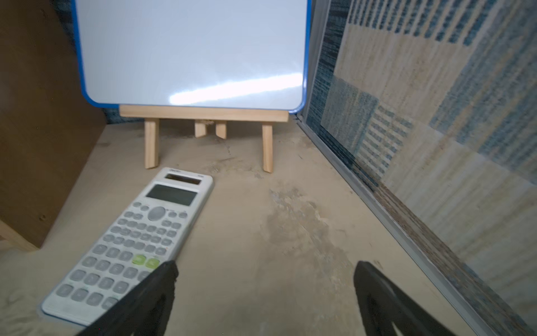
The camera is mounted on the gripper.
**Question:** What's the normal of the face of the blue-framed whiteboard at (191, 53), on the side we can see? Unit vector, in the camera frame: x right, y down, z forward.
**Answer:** x=0.11, y=0.20, z=-0.97

